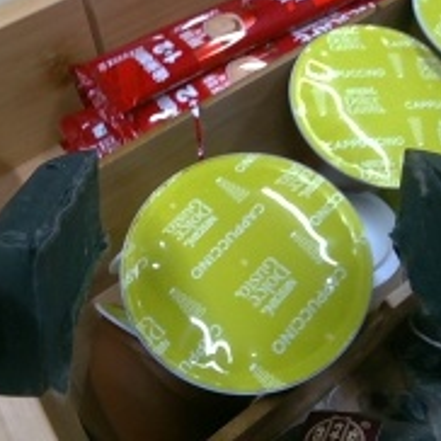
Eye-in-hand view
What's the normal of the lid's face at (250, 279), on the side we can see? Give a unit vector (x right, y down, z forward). (-0.03, -0.48, -0.88)
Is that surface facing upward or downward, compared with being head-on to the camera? up
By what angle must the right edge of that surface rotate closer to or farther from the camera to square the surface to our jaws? turn it farther from the camera by 4 degrees
